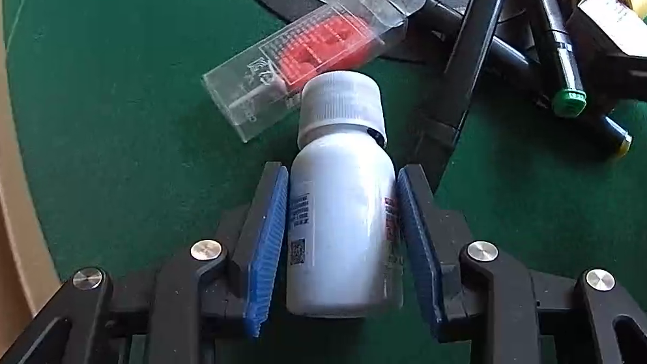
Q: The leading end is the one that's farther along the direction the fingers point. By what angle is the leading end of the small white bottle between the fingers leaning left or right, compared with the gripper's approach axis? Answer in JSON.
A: {"direction": "right", "degrees": 1}
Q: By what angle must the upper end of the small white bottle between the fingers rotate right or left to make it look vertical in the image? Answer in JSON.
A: {"turn": "left", "degrees": 1}
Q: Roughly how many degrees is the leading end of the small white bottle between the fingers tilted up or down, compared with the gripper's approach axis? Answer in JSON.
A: {"direction": "up", "degrees": 33}
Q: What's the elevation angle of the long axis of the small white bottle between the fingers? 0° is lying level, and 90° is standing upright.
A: 8°
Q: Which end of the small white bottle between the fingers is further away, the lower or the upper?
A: upper
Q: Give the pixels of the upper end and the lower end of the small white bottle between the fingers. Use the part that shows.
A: x=345, y=72 and x=342, y=317
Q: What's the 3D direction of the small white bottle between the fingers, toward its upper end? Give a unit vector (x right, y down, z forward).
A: x=0.04, y=-0.89, z=0.46
